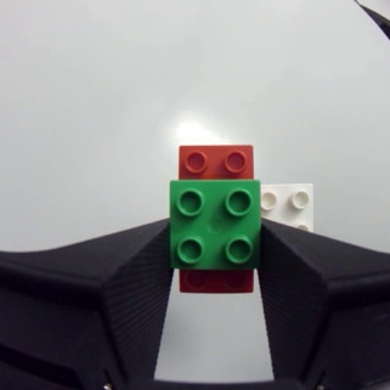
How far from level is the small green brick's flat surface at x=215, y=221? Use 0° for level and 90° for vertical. 21°
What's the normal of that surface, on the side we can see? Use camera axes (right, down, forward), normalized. [-0.09, -0.11, -0.99]
